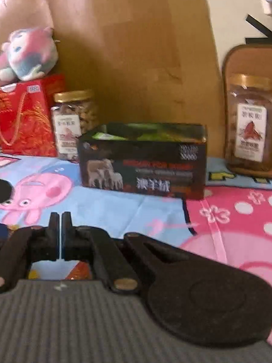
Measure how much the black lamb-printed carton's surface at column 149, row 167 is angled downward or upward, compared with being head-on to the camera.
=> 20° downward
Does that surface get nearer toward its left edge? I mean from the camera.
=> no
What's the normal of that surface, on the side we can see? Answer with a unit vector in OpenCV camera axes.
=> x=-0.28, y=0.39, z=-0.87
